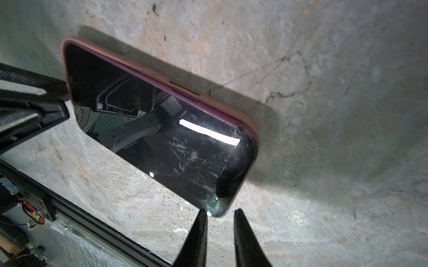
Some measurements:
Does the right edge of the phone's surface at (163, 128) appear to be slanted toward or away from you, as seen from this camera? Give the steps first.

Normal (right, down, forward): (-0.38, 0.36, -0.85)
Result: Toward me

